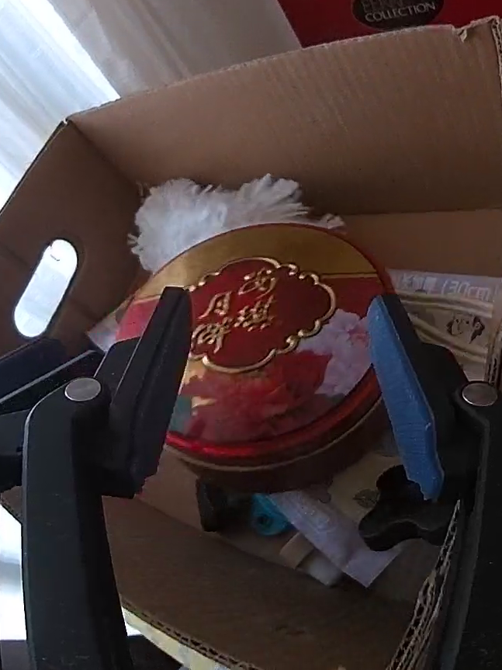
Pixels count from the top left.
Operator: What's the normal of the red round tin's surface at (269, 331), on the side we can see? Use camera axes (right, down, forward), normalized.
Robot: [-0.26, -0.53, -0.81]
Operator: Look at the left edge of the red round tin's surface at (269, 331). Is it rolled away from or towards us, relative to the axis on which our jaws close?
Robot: away from us
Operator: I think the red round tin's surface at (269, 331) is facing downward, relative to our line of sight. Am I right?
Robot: no
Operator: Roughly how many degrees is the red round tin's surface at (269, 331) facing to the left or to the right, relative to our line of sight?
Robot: to the left by 16°
